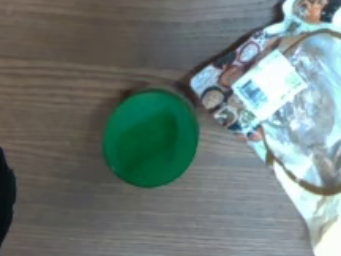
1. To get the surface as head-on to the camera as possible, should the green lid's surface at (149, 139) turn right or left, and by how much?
Turn it 4° right.
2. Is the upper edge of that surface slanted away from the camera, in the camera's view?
No.
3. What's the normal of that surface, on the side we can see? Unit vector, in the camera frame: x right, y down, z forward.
x=-0.04, y=0.17, z=-0.98
